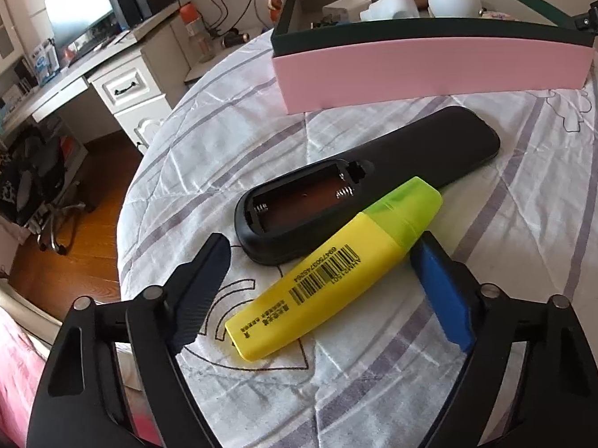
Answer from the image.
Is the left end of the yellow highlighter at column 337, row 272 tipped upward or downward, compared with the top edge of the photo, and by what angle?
Down by 40 deg

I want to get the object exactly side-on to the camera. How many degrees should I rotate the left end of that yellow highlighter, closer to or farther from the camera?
Turn it farther from the camera by 1 deg

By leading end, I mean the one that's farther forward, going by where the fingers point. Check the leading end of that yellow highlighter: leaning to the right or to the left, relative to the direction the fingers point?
Right

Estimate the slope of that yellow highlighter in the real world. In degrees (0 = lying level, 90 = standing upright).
7 deg

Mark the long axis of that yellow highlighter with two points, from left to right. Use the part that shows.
column 234, row 347 and column 432, row 184

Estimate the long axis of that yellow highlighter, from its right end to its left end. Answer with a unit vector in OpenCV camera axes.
(-0.78, 0.63, -0.02)

